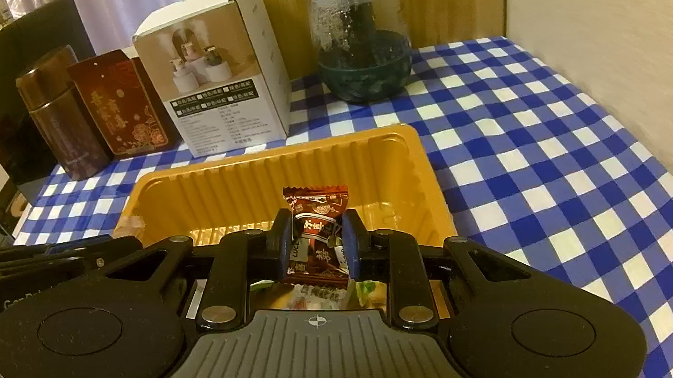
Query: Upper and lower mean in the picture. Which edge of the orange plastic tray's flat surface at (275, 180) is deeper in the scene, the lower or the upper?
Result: the lower edge
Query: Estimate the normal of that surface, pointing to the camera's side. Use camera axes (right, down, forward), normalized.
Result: [0.00, 0.51, -0.86]
